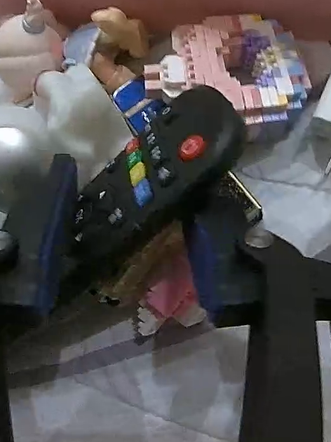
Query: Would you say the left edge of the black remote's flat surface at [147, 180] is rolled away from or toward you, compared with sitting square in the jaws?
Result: away
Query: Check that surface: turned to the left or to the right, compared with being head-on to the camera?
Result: left
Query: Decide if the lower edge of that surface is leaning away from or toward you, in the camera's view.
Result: toward
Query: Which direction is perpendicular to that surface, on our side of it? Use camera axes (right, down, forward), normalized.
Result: x=-0.58, y=-0.32, z=-0.75
